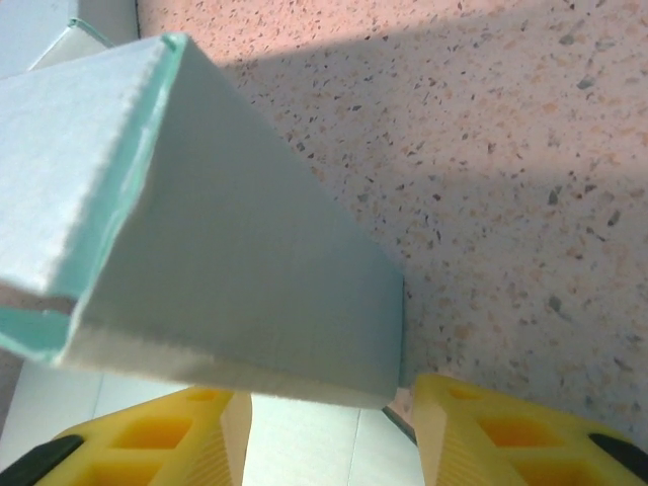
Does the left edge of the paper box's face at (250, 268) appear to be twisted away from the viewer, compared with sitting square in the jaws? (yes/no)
no
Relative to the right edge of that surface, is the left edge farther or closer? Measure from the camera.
closer
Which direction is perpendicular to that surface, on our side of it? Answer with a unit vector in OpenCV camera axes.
x=0.87, y=-0.03, z=-0.50
